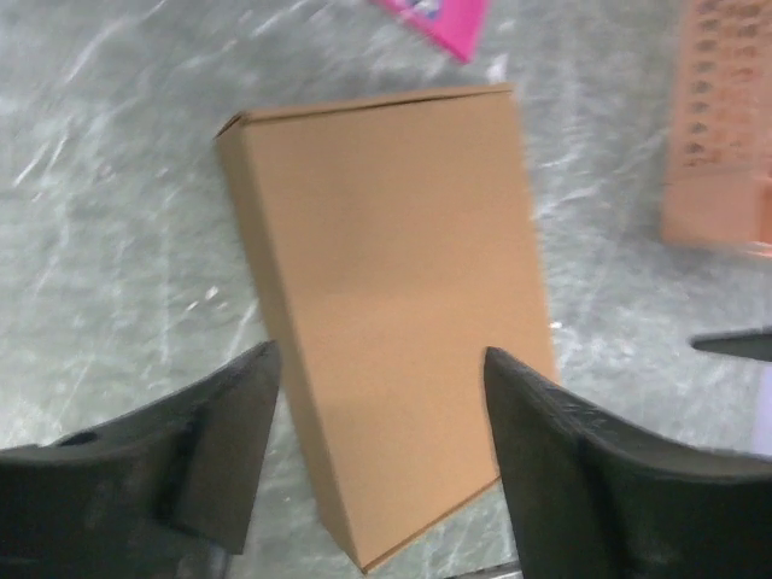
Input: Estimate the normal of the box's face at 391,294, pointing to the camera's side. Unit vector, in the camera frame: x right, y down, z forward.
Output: (0.53, 0.08, -0.85)
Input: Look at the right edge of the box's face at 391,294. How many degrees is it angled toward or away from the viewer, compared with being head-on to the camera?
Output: 33° away.
